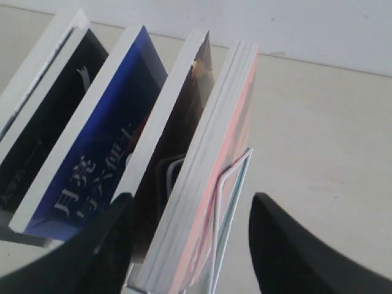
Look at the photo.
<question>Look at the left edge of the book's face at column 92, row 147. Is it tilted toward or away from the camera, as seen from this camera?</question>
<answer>Toward the camera.</answer>
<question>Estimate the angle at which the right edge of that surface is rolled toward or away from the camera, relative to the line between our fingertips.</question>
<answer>65 degrees away from the camera.</answer>
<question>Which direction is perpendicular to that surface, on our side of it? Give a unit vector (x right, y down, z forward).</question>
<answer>x=0.91, y=0.26, z=-0.33</answer>
